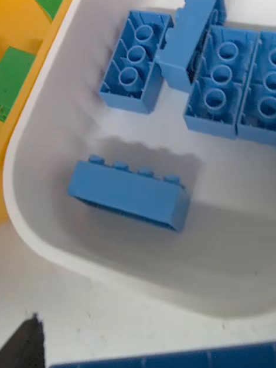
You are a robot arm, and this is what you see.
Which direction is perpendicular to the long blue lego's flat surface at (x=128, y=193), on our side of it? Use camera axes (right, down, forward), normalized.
x=-0.30, y=-0.26, z=-0.92

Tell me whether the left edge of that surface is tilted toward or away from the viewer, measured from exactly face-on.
Away from the viewer.

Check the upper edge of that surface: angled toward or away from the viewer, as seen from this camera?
Away from the viewer.

